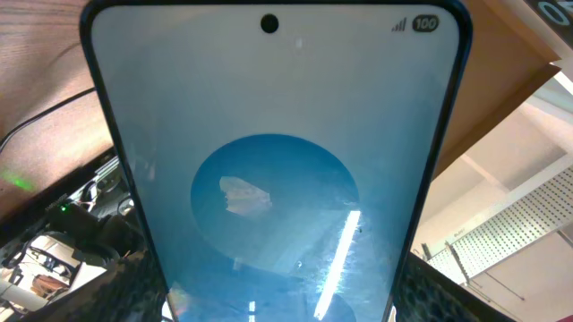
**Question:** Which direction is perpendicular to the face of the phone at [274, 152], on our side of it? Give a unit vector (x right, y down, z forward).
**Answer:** (-0.04, 0.47, -0.88)

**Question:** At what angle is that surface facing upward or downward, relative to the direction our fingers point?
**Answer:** downward by 2°

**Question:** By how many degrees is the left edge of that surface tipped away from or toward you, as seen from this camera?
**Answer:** away from me by 5°

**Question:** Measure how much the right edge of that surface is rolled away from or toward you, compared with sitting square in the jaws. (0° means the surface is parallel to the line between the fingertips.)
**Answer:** toward me by 2°

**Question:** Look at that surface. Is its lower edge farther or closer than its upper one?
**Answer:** farther

